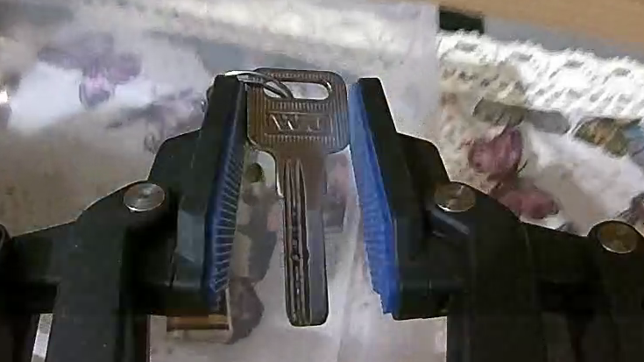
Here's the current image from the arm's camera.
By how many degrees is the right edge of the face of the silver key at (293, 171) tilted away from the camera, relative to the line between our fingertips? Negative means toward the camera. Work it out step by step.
Normal (right, down, forward): x=0.10, y=-0.34, z=-0.93
Line between the fingertips: x=1.00, y=-0.01, z=0.06
Result: 3

